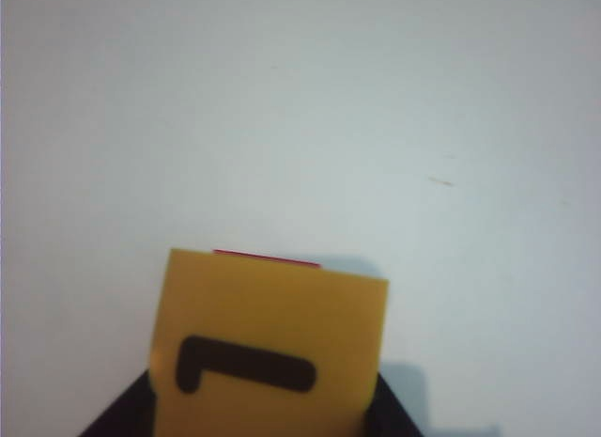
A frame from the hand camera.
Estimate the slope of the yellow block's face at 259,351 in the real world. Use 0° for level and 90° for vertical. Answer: 5 degrees.
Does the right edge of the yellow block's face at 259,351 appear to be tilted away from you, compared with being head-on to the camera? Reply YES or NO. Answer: NO
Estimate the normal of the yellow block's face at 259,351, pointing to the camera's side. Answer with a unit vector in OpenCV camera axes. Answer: (-0.10, -0.29, -0.95)
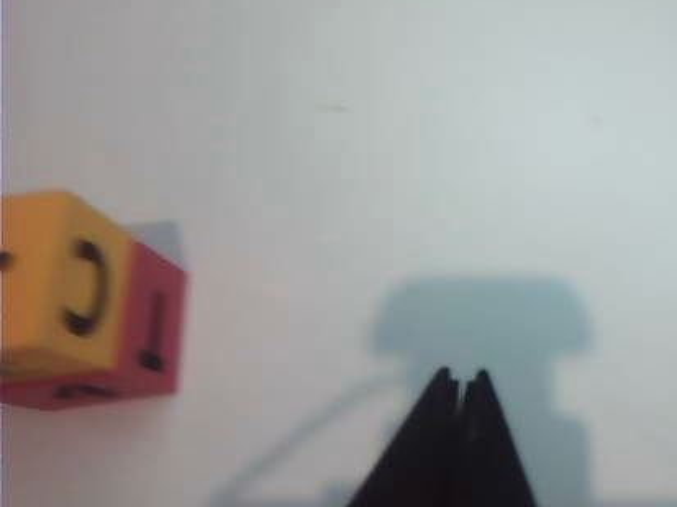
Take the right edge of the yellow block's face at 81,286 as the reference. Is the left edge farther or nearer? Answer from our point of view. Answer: Nearer.
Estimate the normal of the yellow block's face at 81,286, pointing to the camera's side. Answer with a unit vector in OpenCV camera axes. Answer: (0.97, -0.08, -0.25)
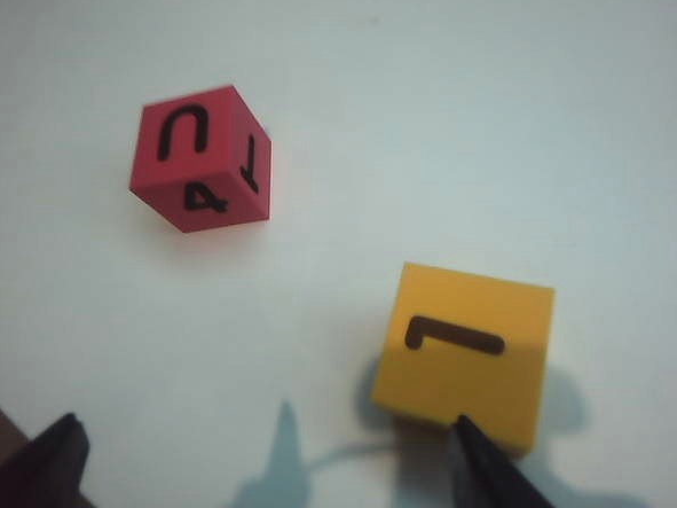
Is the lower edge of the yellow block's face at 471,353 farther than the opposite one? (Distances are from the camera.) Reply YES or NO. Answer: NO
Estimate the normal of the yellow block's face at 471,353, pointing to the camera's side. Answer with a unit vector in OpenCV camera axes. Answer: (-0.25, -0.39, -0.89)
